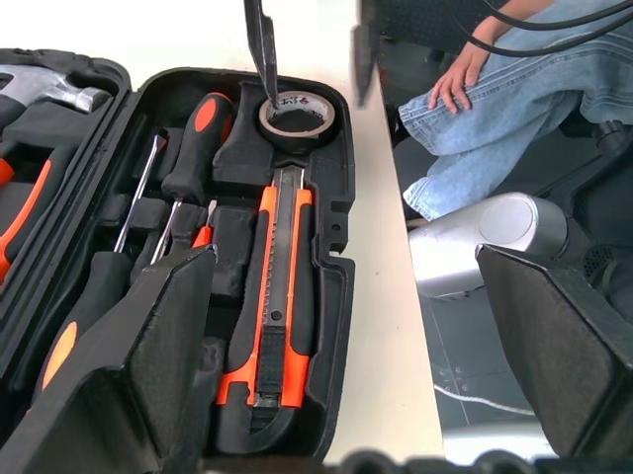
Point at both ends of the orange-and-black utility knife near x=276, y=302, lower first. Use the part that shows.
x=256, y=456 and x=294, y=165
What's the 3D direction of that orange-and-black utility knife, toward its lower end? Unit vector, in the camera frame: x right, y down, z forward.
[-0.07, 0.84, -0.54]
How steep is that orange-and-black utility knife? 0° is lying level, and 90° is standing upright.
1 deg
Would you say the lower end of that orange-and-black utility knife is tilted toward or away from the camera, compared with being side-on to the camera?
toward the camera
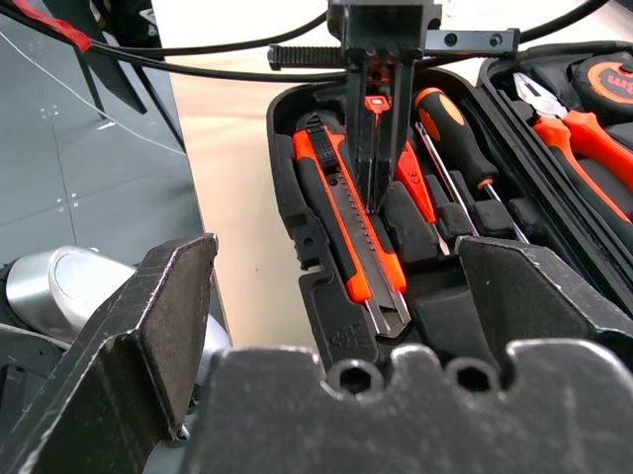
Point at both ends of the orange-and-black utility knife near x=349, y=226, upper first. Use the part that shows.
x=298, y=119 and x=400, y=334
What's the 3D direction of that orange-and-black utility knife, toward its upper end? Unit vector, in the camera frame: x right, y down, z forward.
[-0.33, -0.80, 0.50]
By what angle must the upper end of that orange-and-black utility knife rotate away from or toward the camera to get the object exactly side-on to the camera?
turn it toward the camera by 33 deg
